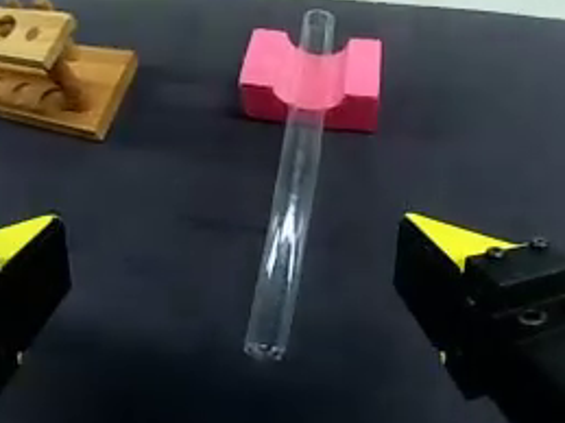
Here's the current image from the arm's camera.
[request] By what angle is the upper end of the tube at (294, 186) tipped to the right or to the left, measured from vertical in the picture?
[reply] 8 degrees right.
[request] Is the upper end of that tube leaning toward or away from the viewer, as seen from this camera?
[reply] Away.
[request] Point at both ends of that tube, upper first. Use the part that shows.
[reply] (316, 9) and (264, 360)
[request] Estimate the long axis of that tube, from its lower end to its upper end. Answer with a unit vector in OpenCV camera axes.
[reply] [0.15, -0.97, 0.17]
